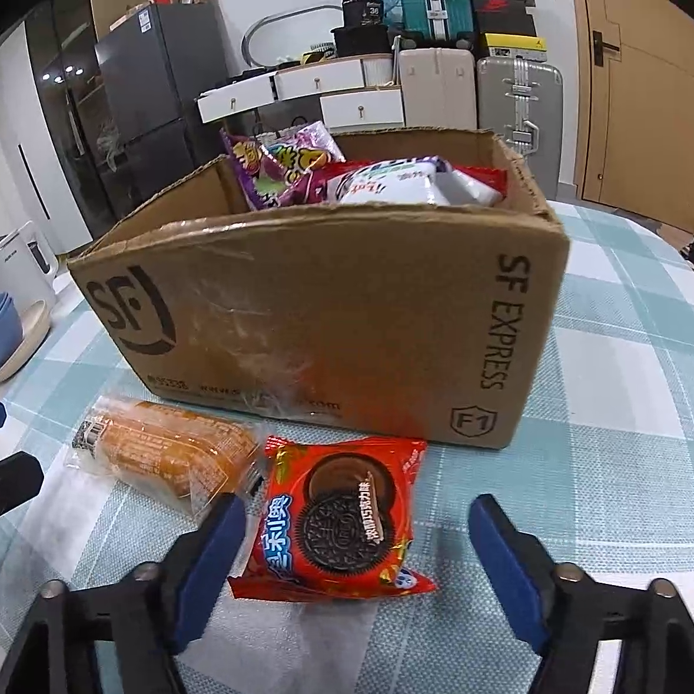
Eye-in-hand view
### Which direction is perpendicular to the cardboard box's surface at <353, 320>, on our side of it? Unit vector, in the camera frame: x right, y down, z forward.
x=-0.26, y=0.68, z=-0.69

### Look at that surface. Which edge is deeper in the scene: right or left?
Left

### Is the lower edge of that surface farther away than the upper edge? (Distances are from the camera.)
Yes

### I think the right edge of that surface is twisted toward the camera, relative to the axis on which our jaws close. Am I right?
Yes

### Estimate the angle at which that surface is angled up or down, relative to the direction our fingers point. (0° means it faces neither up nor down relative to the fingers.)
39 degrees down

